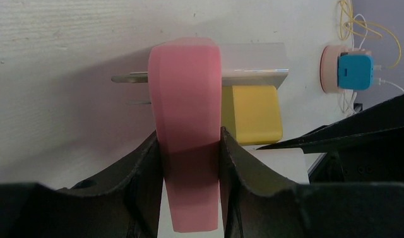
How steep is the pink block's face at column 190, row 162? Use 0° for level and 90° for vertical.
49°.
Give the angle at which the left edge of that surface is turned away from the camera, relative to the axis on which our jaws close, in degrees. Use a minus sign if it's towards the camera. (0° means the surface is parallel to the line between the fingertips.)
-3
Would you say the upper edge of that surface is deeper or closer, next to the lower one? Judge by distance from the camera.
Closer.
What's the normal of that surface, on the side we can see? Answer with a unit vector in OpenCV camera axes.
[0.04, 0.64, -0.77]
